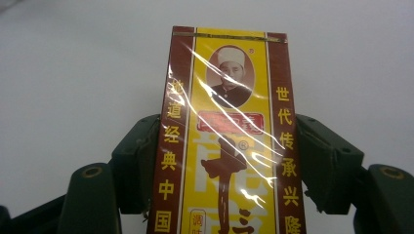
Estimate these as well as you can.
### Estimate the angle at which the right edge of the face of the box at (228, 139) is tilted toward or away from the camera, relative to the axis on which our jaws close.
1 degree away

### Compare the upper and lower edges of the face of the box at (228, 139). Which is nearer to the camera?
Lower

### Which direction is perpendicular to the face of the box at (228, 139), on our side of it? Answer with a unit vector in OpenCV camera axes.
x=0.02, y=-0.34, z=-0.94

